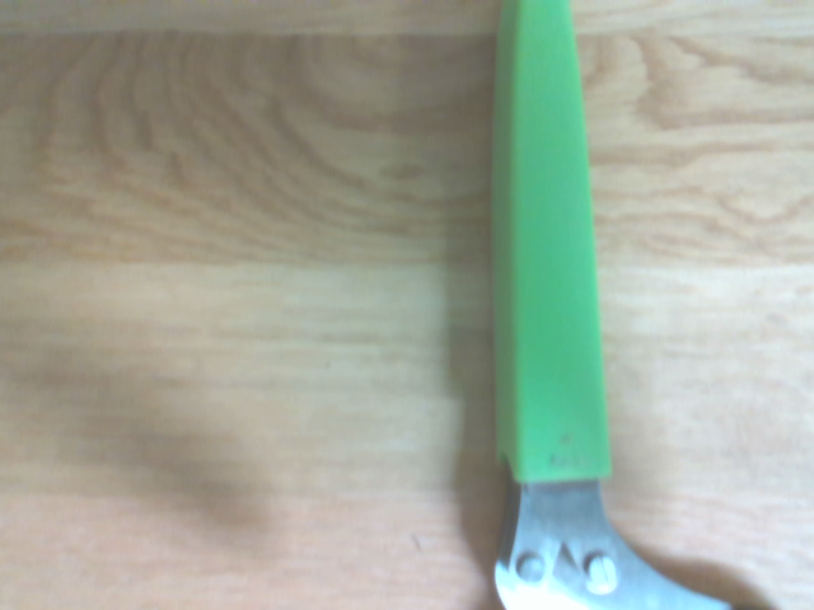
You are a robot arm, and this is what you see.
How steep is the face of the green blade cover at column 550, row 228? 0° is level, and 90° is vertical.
2 degrees
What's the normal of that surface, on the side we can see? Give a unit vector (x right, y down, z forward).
[-0.02, -0.01, -1.00]
